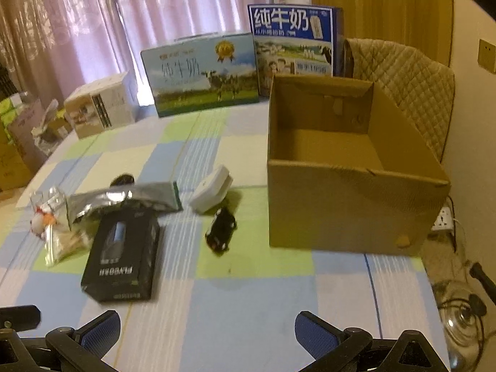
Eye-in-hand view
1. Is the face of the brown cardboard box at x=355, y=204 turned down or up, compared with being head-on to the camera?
Down
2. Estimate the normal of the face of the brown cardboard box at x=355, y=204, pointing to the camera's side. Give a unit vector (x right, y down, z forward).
x=-0.12, y=0.62, z=-0.77
